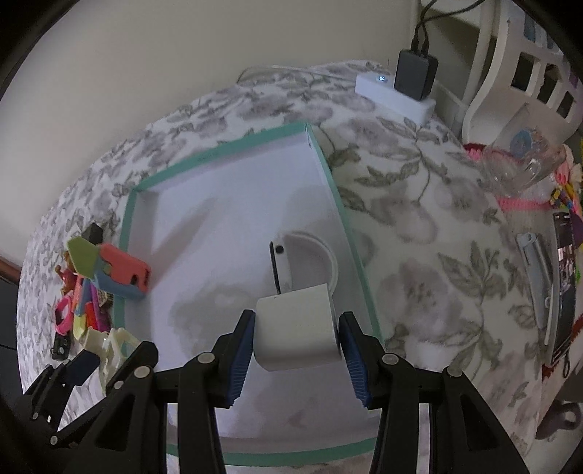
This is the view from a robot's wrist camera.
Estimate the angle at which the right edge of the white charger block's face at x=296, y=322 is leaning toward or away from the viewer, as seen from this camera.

15 deg toward the viewer

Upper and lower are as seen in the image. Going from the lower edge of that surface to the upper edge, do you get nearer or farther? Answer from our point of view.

farther

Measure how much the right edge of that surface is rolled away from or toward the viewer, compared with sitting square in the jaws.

14 deg toward the viewer

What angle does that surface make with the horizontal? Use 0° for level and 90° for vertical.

19 deg

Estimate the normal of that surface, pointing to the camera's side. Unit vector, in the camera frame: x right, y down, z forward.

(-0.25, -0.66, -0.70)

